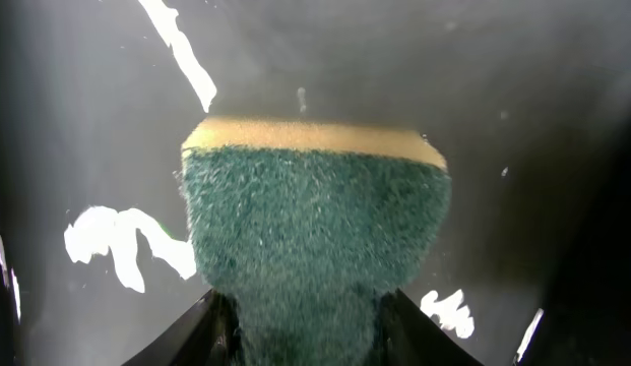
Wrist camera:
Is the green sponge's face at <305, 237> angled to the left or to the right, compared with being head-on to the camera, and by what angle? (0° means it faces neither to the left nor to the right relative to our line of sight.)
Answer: 0 degrees
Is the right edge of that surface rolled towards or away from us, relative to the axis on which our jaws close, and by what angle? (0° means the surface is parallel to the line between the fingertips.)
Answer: 0 degrees
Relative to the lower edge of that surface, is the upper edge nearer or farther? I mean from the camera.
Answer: Nearer
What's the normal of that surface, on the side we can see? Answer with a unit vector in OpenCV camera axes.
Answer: [0.03, 0.31, -0.95]
